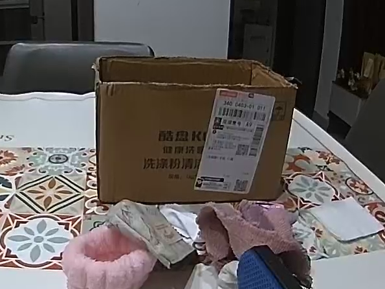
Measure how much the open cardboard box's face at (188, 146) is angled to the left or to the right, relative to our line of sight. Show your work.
Normal (right, down, forward): [0.20, 0.42, -0.88]
Result: 12° right

